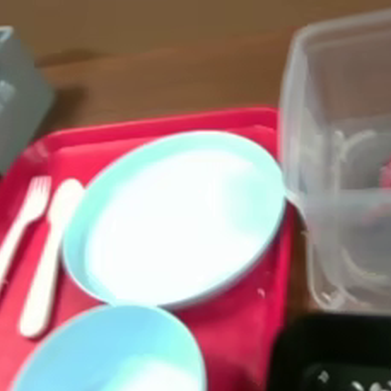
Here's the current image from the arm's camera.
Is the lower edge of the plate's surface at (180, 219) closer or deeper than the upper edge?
Closer.

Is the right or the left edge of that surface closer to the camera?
Right.

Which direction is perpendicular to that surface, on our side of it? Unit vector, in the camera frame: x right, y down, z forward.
(-0.31, -0.67, -0.67)

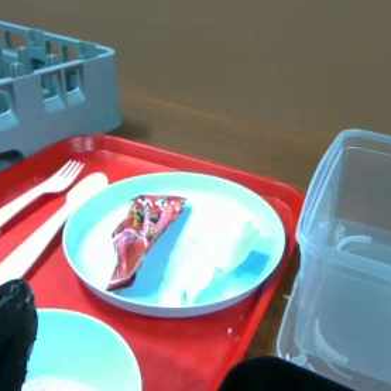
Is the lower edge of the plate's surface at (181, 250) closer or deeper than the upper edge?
Closer.

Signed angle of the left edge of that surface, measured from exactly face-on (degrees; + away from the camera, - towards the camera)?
-1

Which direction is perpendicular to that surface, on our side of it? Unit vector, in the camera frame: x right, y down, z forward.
(0.04, -0.84, -0.54)

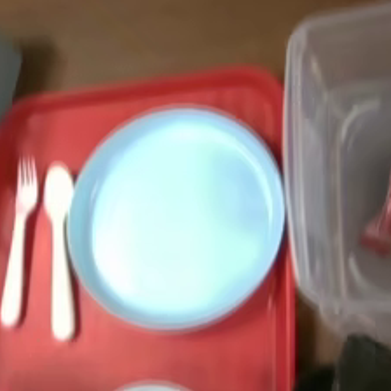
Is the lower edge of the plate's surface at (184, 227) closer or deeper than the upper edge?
Closer.

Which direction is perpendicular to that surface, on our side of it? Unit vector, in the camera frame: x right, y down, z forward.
(-0.32, -0.28, -0.90)

